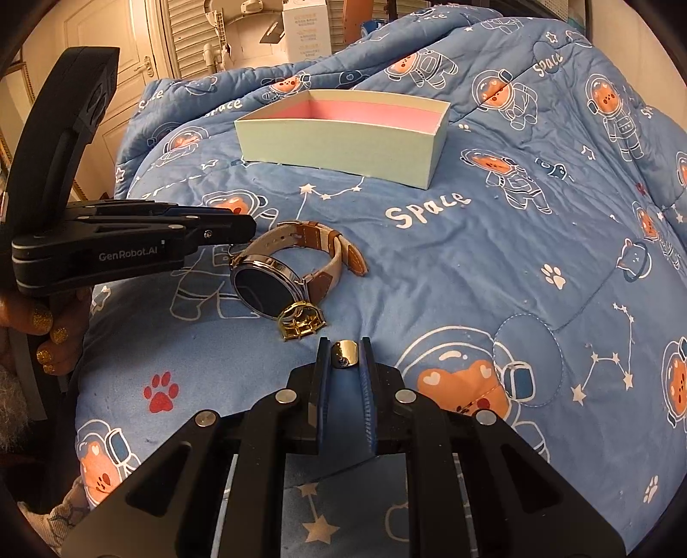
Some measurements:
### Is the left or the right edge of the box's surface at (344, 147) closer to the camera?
the right edge

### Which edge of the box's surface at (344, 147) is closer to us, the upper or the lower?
the upper edge

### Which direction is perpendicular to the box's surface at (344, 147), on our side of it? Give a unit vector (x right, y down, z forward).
x=-0.42, y=0.71, z=-0.57

